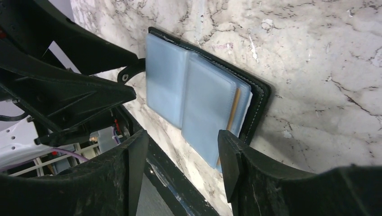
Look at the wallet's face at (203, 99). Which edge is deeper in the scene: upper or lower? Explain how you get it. Normal (right, down, forward): x=-0.78, y=0.28, z=-0.56
Result: Lower.
